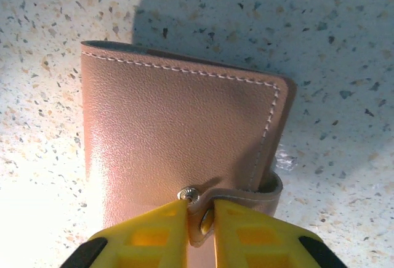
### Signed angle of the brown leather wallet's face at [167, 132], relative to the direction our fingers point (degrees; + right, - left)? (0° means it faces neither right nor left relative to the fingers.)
-6

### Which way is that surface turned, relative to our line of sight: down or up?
Down.

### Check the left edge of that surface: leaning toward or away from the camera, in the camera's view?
Away from the camera.

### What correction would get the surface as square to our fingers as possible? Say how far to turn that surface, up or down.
Turn it 3° down.

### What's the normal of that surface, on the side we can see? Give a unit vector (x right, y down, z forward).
[-0.12, 0.44, -0.89]

